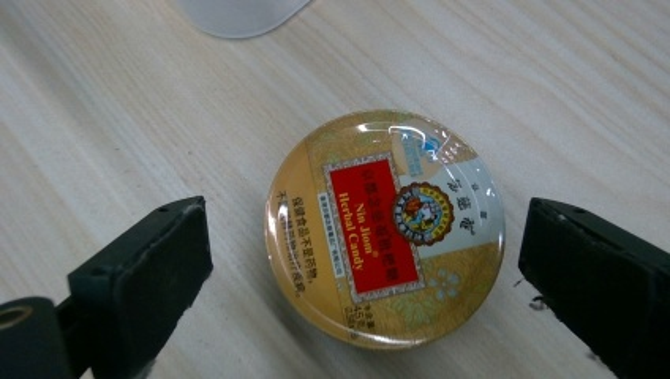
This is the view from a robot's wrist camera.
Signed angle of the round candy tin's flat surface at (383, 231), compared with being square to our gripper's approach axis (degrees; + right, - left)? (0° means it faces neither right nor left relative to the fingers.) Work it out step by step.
Normal (right, down, forward): (-0.03, -0.17, -0.98)
Fingers: (-0.01, -0.31, 0.95)
Result: -3

